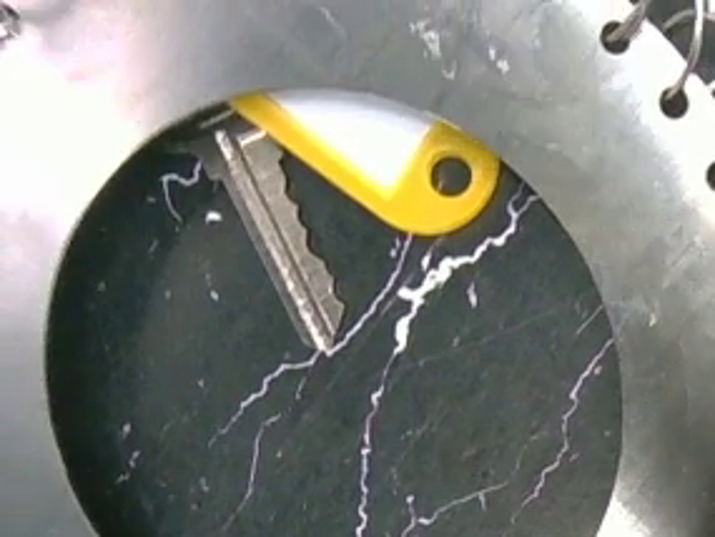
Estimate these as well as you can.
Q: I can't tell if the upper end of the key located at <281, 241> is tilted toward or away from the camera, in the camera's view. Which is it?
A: away from the camera
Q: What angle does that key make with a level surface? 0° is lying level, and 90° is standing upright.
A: 2°
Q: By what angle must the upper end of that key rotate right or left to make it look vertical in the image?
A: turn it right by 25°
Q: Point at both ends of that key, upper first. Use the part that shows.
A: <224, 119> and <333, 350>
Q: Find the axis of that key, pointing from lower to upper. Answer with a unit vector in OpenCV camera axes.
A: (-0.35, -0.90, 0.26)
